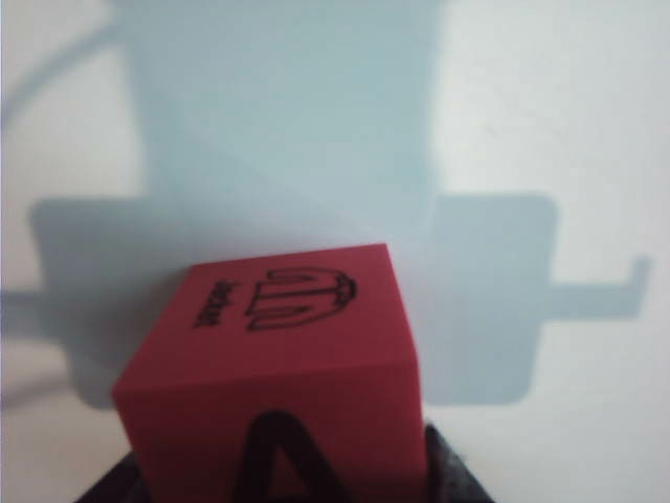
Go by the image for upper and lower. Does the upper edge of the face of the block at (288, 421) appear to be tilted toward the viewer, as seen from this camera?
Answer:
yes
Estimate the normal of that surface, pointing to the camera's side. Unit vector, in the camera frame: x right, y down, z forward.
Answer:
(0.04, 0.35, -0.94)
